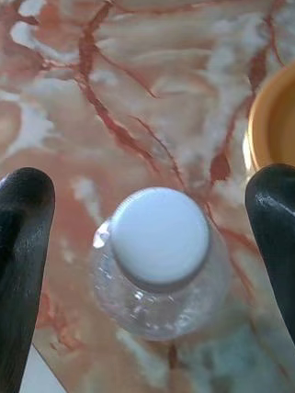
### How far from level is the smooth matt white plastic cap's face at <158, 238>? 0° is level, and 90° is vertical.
2°.

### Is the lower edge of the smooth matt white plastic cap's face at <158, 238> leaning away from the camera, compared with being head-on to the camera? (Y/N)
N

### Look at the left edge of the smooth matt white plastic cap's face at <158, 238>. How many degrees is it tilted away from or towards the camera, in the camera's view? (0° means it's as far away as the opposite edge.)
Towards by 1°.

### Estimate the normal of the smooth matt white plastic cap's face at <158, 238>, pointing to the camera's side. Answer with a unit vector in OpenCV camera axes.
(0.00, -0.37, -0.93)

